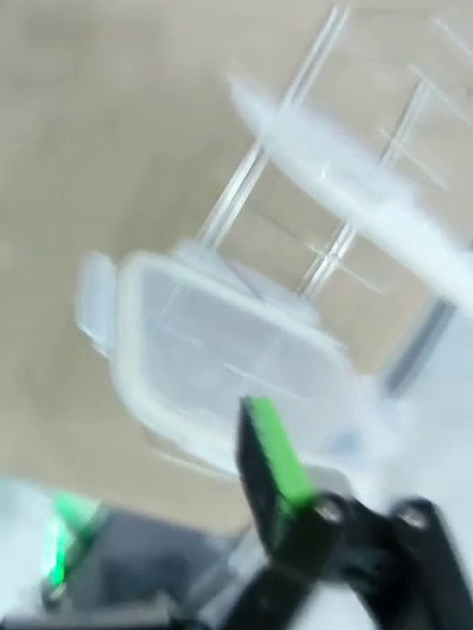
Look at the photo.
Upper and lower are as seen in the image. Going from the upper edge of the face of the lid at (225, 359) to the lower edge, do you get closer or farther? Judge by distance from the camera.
closer
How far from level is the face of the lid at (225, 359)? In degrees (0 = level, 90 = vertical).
80 degrees
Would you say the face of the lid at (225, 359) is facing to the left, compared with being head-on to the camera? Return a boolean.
false
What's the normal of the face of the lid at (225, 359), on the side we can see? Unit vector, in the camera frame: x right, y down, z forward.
x=0.59, y=-0.71, z=-0.37
